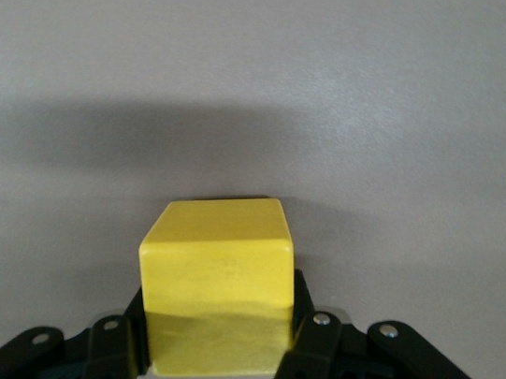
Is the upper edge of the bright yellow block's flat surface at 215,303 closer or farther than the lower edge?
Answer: Closer
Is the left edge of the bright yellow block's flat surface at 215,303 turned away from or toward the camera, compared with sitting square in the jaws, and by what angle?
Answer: 0°
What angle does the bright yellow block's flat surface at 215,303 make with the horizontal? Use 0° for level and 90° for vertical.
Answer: 2°
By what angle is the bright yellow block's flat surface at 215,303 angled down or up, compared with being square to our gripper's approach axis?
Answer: 0°
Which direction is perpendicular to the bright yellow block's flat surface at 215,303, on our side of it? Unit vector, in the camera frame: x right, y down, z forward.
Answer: [0.01, 0.21, -0.98]
